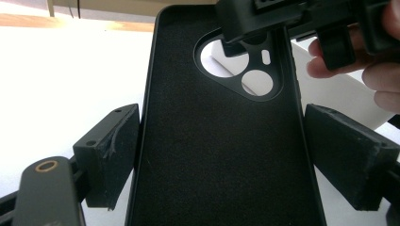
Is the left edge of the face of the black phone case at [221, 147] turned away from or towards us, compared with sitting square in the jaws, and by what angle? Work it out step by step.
Normal (right, down, forward): x=-0.01, y=-0.41, z=-0.91
Line between the fingertips: x=1.00, y=0.00, z=0.00
Result: Away by 1°.
